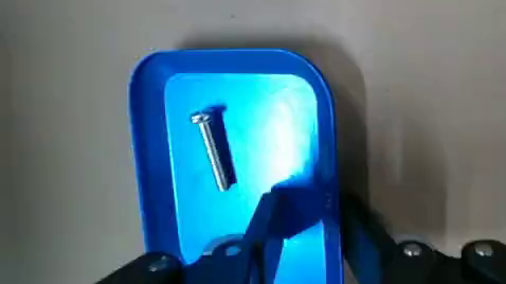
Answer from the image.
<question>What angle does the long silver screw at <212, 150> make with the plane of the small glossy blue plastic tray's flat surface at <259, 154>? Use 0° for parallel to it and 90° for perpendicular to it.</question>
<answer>4 deg</answer>
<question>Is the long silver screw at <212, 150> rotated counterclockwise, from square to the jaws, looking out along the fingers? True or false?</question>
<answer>true</answer>
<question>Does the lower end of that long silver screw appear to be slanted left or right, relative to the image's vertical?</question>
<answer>right</answer>
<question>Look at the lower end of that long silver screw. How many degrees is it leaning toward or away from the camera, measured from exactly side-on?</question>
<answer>15 deg away from the camera</answer>
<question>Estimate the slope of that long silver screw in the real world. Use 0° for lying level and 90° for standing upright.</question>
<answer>4 deg</answer>
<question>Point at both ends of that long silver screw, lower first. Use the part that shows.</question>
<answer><223, 190> and <201, 111></answer>
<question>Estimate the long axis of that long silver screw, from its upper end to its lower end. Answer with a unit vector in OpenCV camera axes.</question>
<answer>[0.26, 0.93, 0.26]</answer>
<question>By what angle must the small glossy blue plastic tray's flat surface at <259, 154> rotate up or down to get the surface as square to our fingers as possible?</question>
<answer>turn it 1 deg up</answer>
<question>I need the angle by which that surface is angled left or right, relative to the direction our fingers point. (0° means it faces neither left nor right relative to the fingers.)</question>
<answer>19 deg left</answer>
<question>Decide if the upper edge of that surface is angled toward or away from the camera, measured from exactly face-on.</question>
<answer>toward the camera</answer>
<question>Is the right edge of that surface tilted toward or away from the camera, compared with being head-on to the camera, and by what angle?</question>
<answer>32 deg toward the camera</answer>
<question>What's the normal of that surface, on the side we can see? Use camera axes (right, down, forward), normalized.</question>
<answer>[-0.51, 0.29, -0.81]</answer>
